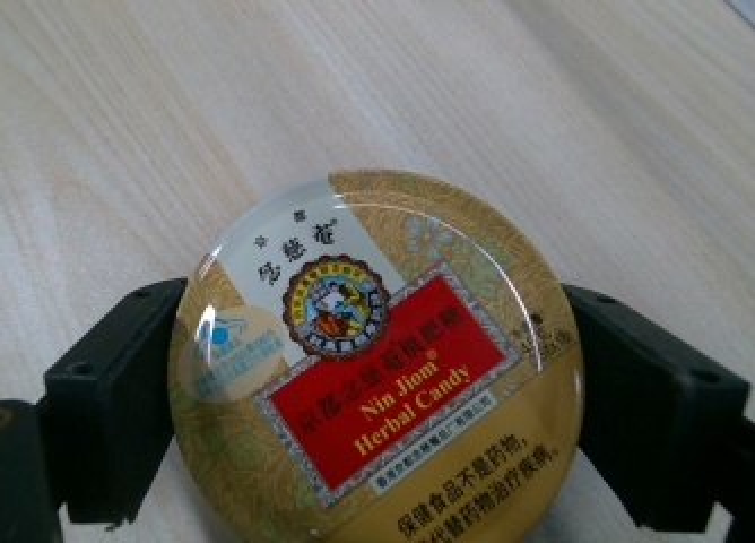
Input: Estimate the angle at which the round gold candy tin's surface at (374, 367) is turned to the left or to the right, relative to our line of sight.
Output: Right by 6°.
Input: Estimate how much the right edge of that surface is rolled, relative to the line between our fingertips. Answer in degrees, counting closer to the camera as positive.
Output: 1
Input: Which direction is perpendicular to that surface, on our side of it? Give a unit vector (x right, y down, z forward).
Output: x=0.11, y=-0.23, z=-0.97
